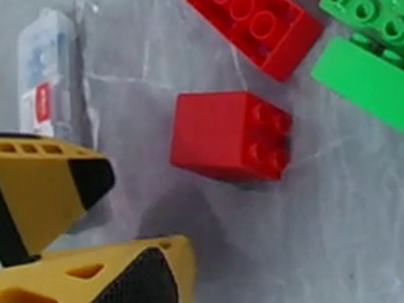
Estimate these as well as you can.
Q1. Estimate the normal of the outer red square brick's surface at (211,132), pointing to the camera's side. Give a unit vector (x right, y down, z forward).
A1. x=-0.62, y=-0.19, z=-0.76

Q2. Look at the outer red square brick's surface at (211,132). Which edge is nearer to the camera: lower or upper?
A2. lower

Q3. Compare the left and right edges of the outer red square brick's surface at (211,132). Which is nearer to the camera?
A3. right

